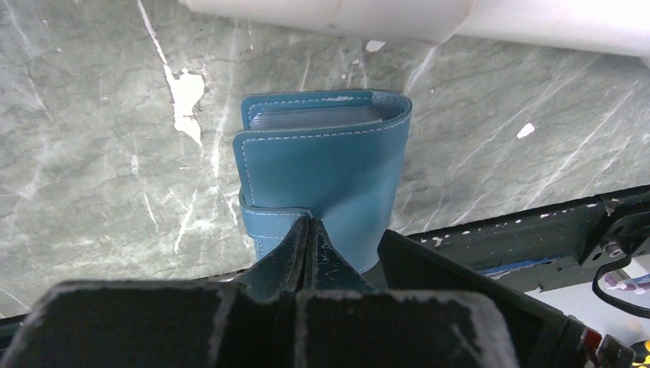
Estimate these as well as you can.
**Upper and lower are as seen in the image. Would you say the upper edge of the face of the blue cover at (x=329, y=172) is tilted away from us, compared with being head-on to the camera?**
nope

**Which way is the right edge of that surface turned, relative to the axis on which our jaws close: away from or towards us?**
away from us

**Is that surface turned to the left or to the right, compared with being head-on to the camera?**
to the right

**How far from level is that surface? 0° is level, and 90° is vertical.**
2°

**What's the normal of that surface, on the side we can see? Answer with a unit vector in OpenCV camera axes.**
x=0.21, y=0.65, z=-0.74

